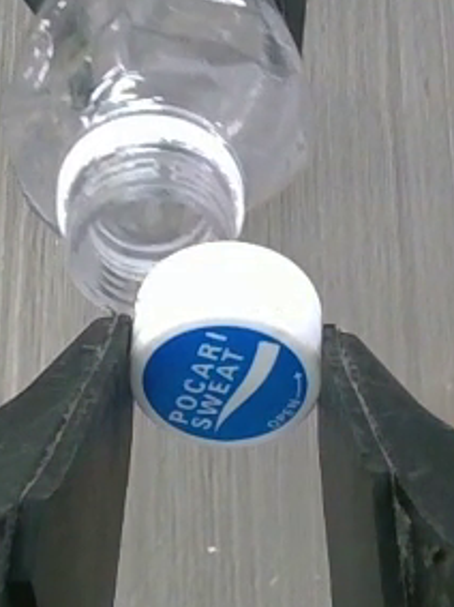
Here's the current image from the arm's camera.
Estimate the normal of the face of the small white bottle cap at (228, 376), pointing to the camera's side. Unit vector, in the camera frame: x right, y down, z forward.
[0.01, 0.57, -0.82]
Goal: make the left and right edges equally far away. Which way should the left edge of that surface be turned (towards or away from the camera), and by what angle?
turn it away from the camera by 1°
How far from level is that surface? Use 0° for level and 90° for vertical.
46°
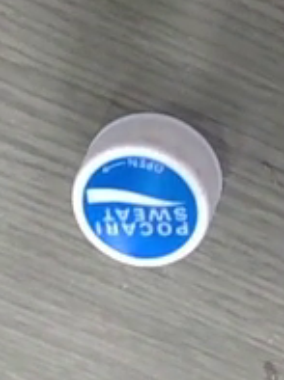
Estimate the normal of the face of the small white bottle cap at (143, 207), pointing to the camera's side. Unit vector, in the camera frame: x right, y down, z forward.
[-0.19, 0.45, -0.87]
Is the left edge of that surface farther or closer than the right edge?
farther
